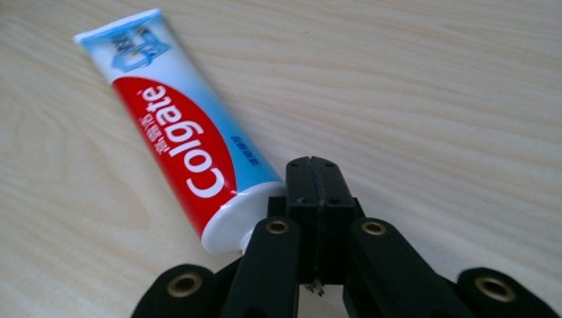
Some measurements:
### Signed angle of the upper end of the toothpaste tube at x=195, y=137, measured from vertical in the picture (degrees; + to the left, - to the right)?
32

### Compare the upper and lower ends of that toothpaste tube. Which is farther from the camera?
upper

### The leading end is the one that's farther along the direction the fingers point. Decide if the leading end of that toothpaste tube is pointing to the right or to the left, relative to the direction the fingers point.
left

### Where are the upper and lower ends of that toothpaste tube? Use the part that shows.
x=119, y=16 and x=259, y=238

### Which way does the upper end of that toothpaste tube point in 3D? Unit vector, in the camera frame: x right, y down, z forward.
x=-0.55, y=-0.68, z=0.49

